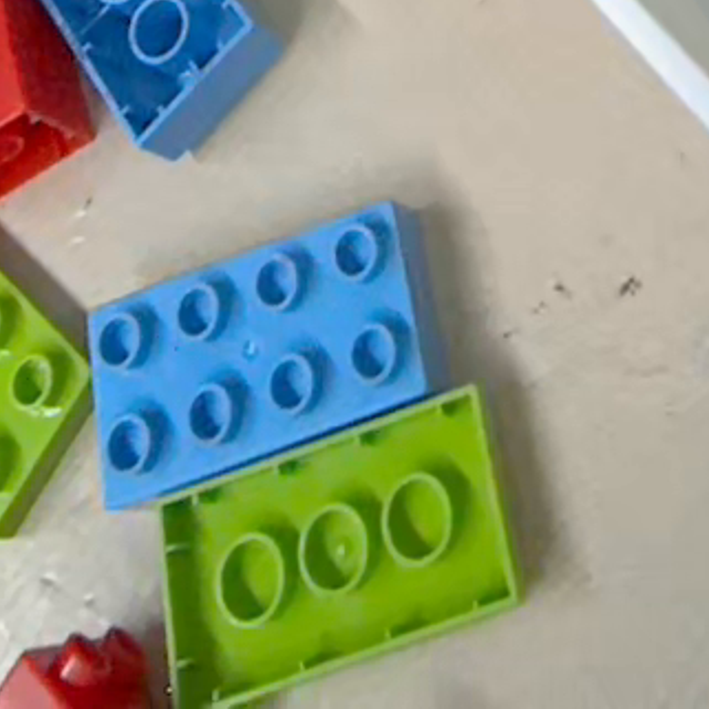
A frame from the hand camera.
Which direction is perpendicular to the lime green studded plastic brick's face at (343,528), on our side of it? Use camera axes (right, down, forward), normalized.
(-0.30, -0.08, -0.95)
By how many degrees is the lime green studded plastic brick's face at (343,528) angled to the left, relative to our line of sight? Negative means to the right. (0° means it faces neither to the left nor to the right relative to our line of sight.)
17
